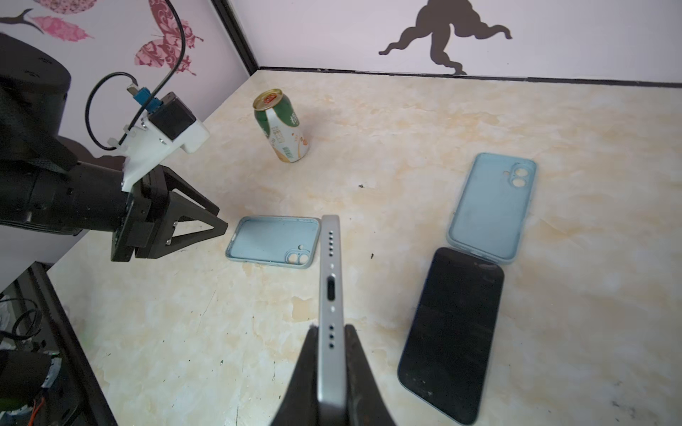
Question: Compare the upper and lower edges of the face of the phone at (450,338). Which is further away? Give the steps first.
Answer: Normal (right, down, forward): (-0.27, -0.55, -0.79)
Result: upper

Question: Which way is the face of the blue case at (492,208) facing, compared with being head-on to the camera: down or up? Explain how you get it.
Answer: Normal (right, down, forward): (-0.25, -0.55, -0.79)
Result: up

